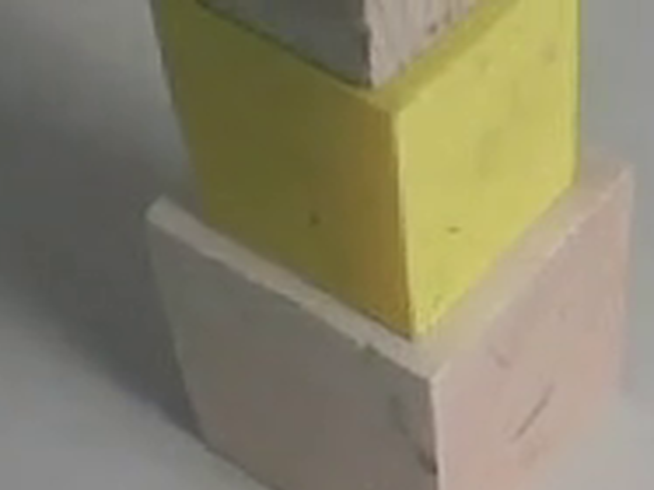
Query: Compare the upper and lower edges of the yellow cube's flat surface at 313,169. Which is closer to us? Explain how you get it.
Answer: Normal (right, down, forward): [-0.62, 0.59, -0.51]
Result: the upper edge
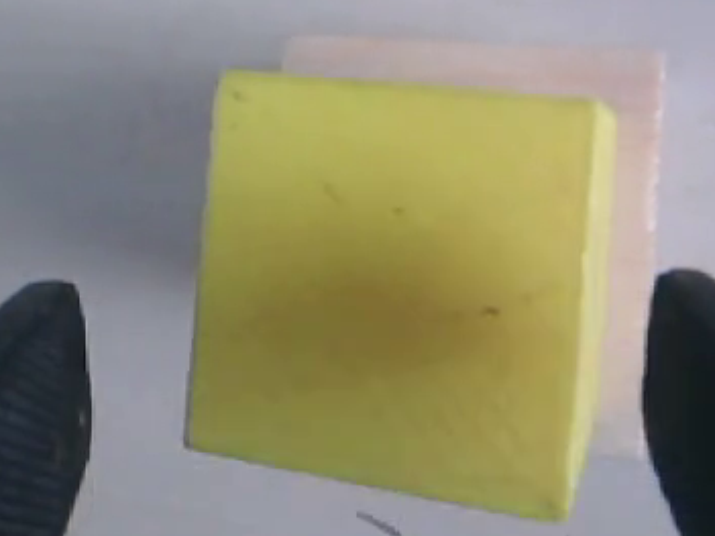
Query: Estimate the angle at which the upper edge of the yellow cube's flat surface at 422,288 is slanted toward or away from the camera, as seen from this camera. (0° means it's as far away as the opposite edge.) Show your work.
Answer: Normal (right, down, forward): [-0.26, 0.11, -0.96]
Result: toward the camera by 8°
